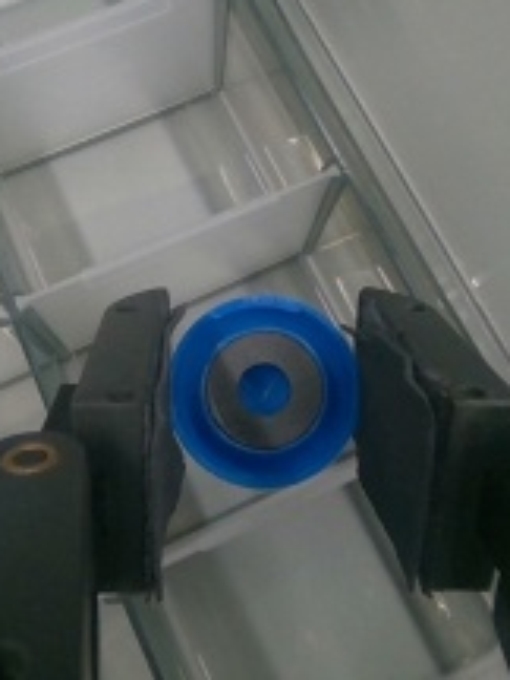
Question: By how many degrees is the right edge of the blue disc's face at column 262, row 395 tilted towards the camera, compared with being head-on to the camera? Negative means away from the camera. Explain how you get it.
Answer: Normal (right, down, forward): x=0.05, y=0.14, z=-0.99
Result: -4

